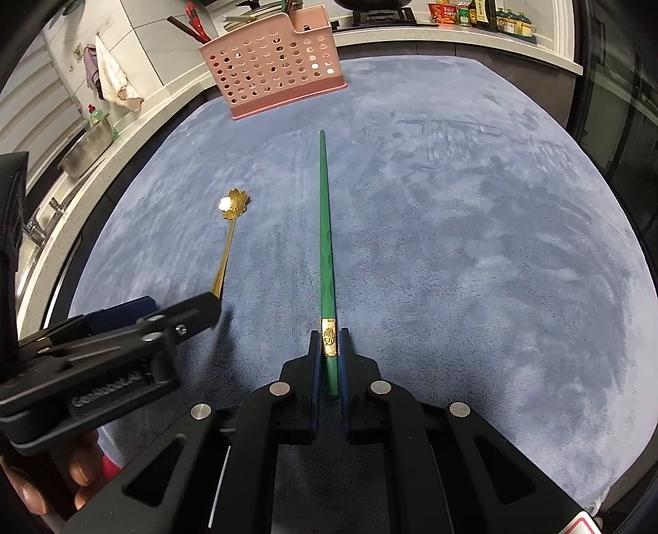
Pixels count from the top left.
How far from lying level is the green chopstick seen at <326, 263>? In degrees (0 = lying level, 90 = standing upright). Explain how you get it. Ends: lower <331, 397>; upper <322, 130>
Axis, upper to lower (right, down, forward): x=0.03, y=0.83, z=-0.55
Up: x=-0.24, y=-0.51, z=-0.82
Result: 1°
